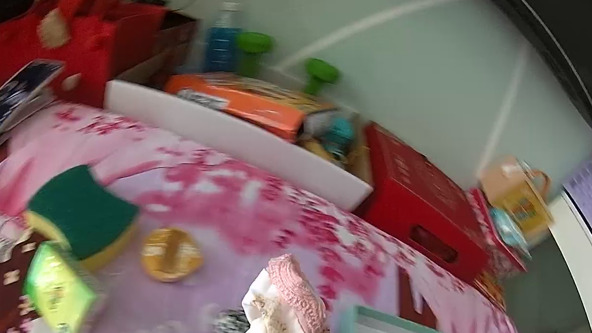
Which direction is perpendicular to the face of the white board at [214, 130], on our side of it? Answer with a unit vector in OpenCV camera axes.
[-0.02, 0.37, -0.93]
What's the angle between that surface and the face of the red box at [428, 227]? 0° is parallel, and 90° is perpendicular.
11°
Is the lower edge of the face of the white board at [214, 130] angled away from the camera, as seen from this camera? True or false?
true
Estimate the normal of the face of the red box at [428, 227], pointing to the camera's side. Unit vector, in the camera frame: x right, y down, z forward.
[0.11, 0.23, -0.97]
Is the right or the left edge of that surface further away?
right
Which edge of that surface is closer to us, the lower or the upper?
upper
